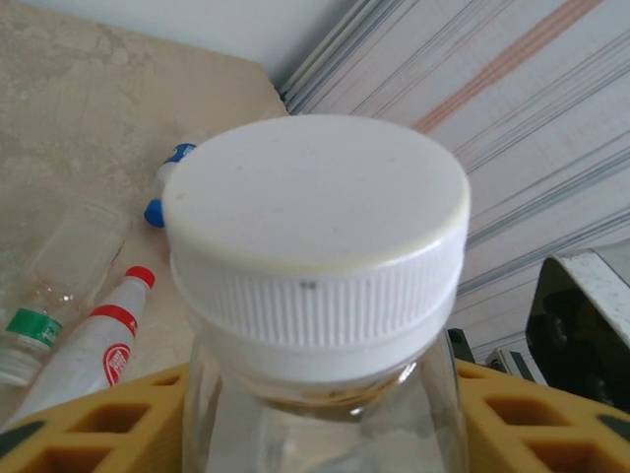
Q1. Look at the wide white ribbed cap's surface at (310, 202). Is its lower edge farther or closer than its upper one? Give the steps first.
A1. Normal (right, down, forward): x=0.00, y=-0.73, z=-0.69
Result: closer

